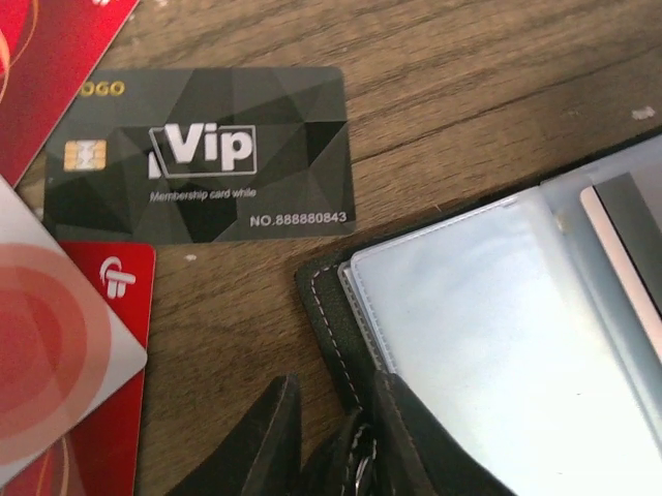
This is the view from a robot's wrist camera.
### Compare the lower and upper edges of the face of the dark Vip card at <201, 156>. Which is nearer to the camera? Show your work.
Normal (right, down, forward): x=0.09, y=-0.19, z=-0.98
Result: The lower edge

